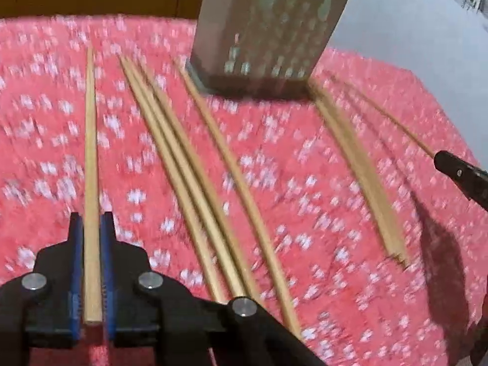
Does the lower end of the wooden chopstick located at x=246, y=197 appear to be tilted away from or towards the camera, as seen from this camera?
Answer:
Towards the camera.
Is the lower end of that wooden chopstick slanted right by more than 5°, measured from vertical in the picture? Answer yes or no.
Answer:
Yes.
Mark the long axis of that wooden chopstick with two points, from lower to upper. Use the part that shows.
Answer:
x=296, y=338 and x=176, y=62
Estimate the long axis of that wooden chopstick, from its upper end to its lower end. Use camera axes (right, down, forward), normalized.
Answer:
(0.40, 0.81, -0.44)
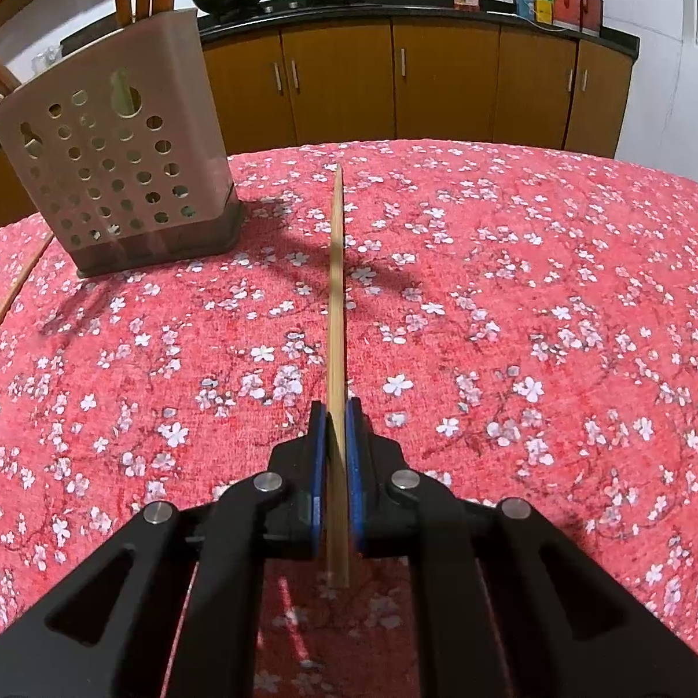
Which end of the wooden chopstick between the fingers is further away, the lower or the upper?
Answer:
The upper end.
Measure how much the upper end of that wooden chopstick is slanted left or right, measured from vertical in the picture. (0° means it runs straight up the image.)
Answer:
0°.
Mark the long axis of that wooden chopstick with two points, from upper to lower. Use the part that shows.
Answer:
x=336, y=165 and x=337, y=588
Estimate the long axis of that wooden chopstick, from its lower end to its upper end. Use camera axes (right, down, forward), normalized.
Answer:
(-0.02, -0.78, 0.62)
